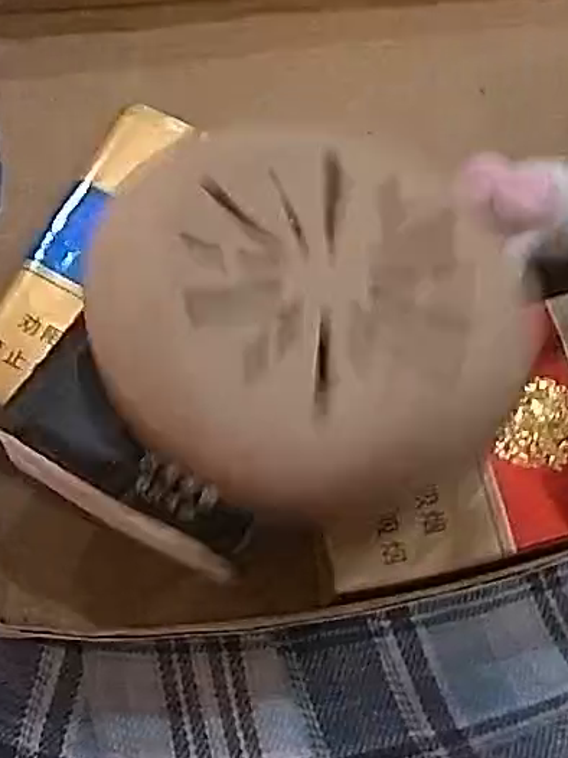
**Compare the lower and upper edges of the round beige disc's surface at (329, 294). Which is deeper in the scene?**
The upper edge.

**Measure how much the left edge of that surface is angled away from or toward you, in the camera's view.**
6° toward me.

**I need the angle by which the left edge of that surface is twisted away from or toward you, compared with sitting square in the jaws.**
3° toward me.

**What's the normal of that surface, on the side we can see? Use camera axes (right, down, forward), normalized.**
(0.05, -0.26, -0.96)

